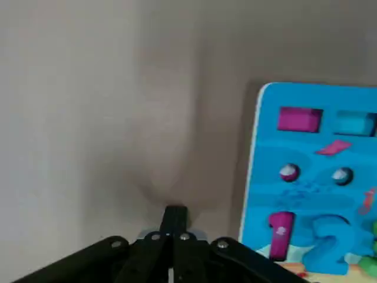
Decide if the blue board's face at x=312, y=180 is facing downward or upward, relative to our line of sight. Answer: Down.
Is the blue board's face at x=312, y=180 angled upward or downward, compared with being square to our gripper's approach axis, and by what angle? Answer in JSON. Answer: {"direction": "down", "degrees": 5}
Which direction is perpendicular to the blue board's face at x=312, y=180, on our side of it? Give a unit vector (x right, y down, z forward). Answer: (-0.03, 0.21, -0.98)
